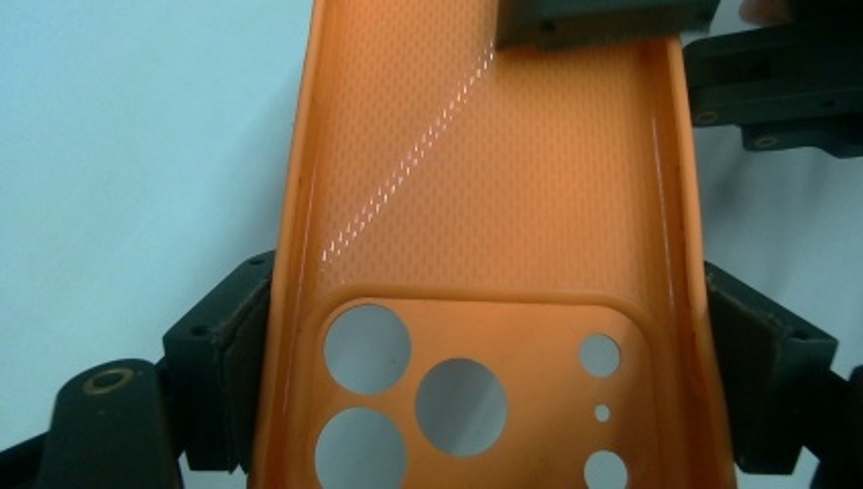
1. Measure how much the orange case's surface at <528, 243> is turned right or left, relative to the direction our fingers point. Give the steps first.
Normal (right, down, forward): x=0.06, y=-0.24, z=-0.97
Fingers: x=0.00, y=-0.32, z=0.95
Result: 4 degrees right
